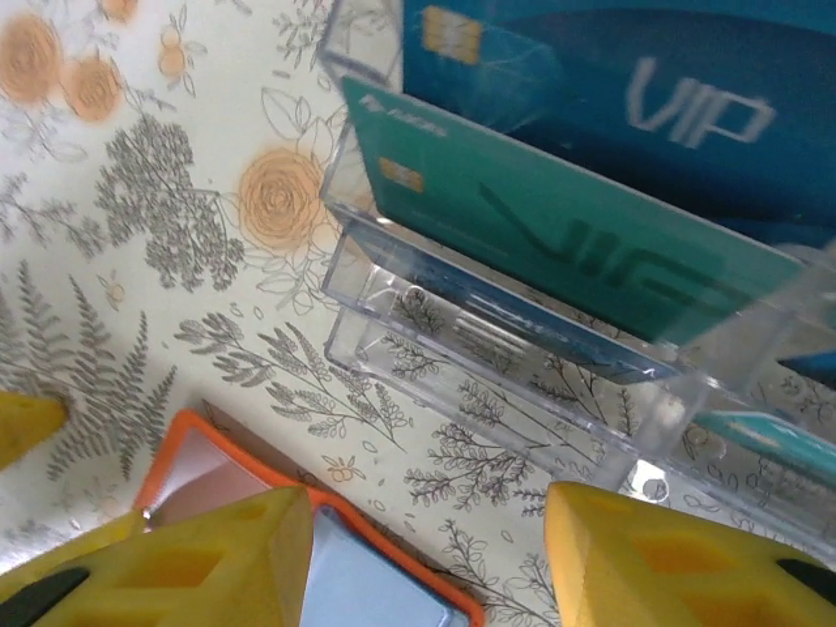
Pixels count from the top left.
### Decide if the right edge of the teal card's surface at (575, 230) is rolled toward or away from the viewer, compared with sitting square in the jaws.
toward the viewer

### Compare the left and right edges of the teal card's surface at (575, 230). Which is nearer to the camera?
the right edge

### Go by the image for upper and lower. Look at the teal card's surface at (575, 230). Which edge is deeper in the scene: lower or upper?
the lower edge

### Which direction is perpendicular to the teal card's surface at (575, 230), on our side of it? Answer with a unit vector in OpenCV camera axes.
x=-0.49, y=0.84, z=-0.24

